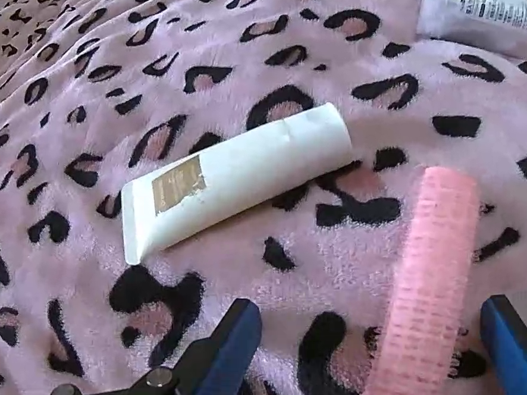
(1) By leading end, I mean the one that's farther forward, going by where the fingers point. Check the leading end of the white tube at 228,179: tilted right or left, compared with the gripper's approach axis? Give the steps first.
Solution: Ends: right 347,129; left 114,235
Axis, left to right (right, down, forward): x=0.91, y=-0.39, z=-0.09
Fingers: x=0.27, y=-0.25, z=0.93
Result: Right
